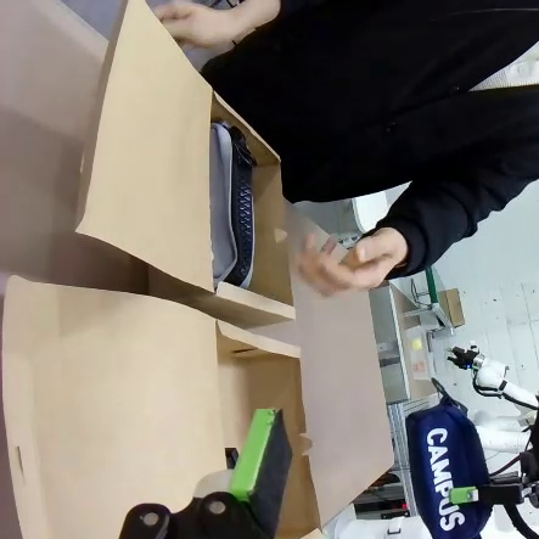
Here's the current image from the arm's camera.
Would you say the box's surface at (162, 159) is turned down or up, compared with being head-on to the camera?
up
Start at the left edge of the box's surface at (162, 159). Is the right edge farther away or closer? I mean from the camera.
farther away
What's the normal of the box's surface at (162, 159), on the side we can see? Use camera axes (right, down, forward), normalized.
x=0.95, y=-0.18, z=-0.24
